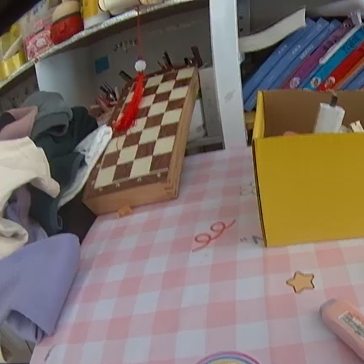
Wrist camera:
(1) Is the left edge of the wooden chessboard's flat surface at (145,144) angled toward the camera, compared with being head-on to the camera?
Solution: No
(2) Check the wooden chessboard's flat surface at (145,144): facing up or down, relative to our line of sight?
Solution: Up
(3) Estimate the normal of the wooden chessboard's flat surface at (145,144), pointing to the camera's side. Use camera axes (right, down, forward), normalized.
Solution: [-0.32, -0.59, -0.74]
